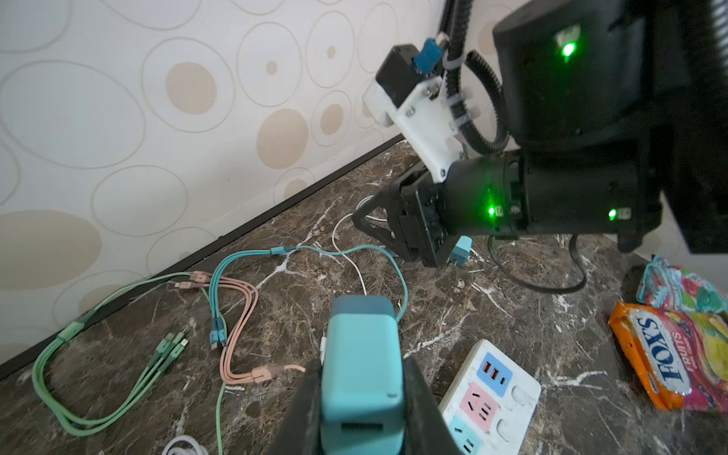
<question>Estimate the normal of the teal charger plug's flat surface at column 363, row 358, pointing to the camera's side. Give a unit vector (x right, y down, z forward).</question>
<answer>x=-0.04, y=-0.91, z=-0.42</answer>
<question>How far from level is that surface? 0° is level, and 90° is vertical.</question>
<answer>27°</answer>
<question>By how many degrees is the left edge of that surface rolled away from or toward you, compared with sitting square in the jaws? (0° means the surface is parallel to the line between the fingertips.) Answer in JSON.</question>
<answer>{"direction": "away", "degrees": 3}</answer>
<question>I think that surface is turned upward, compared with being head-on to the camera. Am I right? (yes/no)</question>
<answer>Yes</answer>
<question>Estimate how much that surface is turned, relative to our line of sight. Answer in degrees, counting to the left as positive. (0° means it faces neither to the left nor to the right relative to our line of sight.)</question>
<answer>3</answer>
